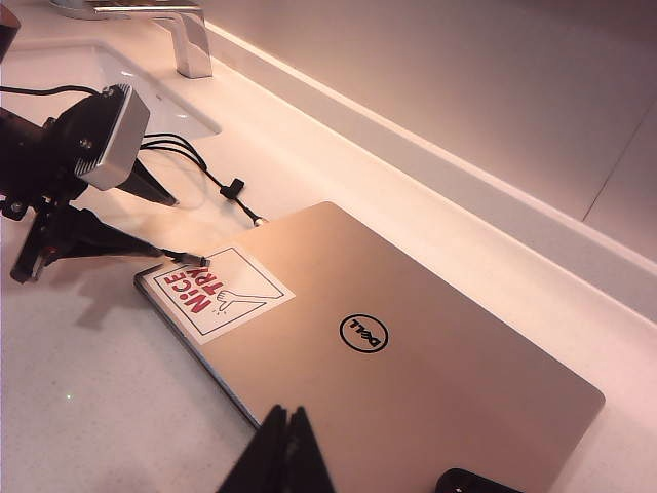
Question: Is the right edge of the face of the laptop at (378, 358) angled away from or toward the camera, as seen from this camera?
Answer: Away

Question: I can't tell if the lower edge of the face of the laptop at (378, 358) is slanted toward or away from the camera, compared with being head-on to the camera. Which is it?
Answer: Toward

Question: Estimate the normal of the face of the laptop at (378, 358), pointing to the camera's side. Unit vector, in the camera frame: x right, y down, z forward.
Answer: (0.15, -0.78, -0.61)

